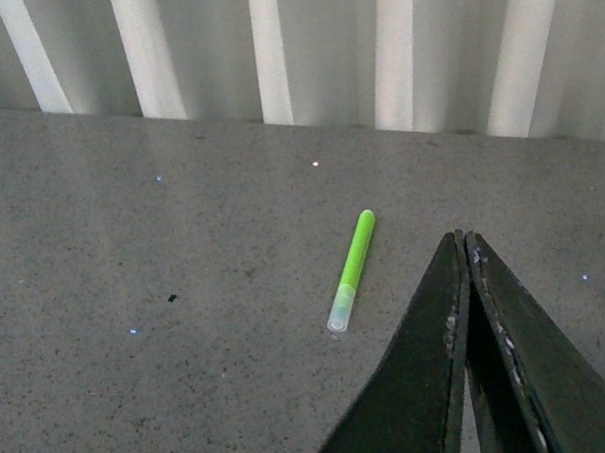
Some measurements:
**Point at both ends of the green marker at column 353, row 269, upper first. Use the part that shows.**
column 369, row 210 and column 335, row 331

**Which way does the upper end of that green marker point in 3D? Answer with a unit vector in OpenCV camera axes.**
(0.28, -0.67, 0.69)

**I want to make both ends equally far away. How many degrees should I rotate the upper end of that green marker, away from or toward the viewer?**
Turn it 42° toward the viewer

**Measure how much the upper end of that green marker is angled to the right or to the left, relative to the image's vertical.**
16° right

